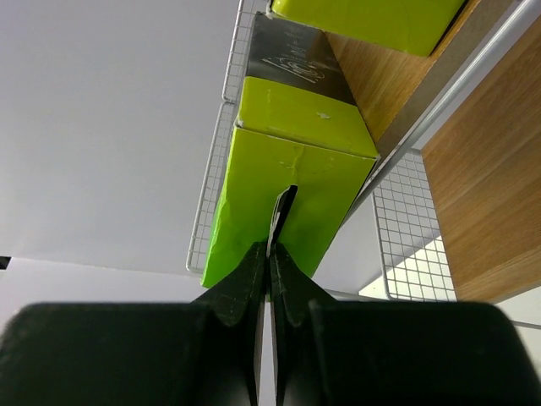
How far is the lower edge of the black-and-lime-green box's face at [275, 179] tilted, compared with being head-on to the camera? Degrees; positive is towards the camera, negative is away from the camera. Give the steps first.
Normal (right, down, forward): x=0.04, y=0.56, z=-0.83
Result: -30

